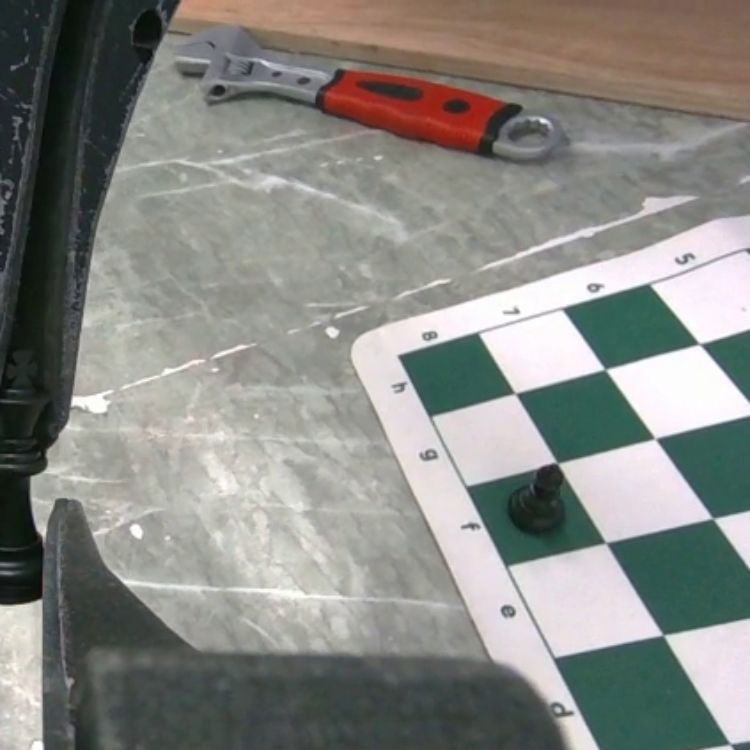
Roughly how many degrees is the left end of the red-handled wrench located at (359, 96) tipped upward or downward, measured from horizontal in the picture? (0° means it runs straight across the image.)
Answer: Up by 14 degrees.
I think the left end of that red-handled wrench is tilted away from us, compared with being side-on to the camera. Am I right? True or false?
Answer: True.
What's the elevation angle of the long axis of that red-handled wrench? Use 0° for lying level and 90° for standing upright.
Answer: 0 degrees.
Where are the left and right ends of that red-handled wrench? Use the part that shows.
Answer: (177, 49) and (560, 148)
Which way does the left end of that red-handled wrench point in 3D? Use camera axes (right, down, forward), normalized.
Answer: [-0.83, -0.45, 0.32]
